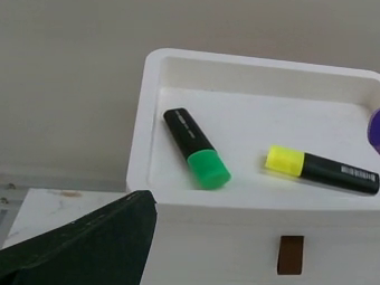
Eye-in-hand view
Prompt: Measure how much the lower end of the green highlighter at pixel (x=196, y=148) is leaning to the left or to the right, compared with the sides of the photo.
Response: Right by 31 degrees.

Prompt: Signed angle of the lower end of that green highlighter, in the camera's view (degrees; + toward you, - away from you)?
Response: 47

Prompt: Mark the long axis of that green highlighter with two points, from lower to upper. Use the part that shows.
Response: (x=219, y=187) and (x=172, y=108)

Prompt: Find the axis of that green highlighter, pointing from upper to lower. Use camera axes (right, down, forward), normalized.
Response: [0.34, 0.59, -0.73]

